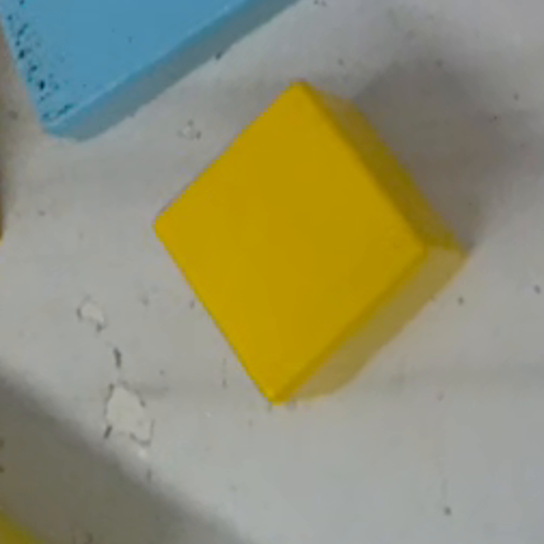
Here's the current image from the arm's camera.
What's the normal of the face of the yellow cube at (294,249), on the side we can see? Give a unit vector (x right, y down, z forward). [-0.31, 0.03, -0.95]
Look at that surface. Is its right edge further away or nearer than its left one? nearer
